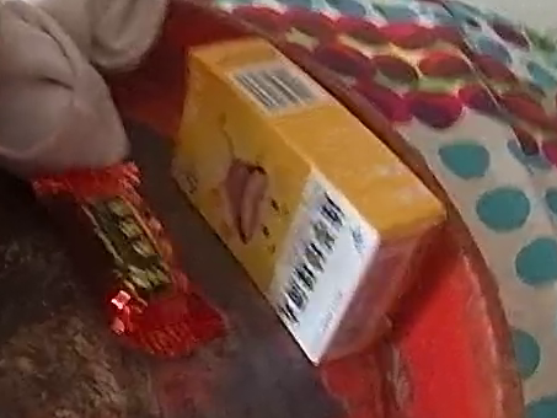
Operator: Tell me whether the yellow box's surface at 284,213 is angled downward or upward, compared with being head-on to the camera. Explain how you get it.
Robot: Normal (right, down, forward): [-0.75, 0.24, -0.62]
Result: down
